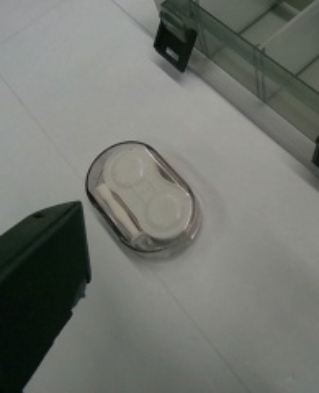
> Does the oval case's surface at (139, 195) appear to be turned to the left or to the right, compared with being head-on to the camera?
to the left
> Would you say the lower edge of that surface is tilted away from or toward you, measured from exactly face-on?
toward me
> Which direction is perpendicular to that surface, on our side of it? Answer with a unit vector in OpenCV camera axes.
[-0.32, -0.33, -0.89]
